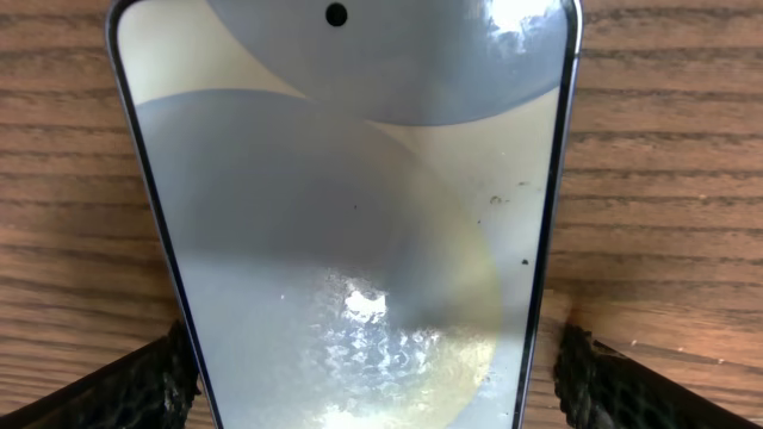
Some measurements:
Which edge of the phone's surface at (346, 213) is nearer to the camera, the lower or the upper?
Upper
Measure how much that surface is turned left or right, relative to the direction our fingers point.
Left by 1°
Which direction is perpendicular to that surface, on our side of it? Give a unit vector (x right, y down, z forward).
x=-0.01, y=0.41, z=-0.91
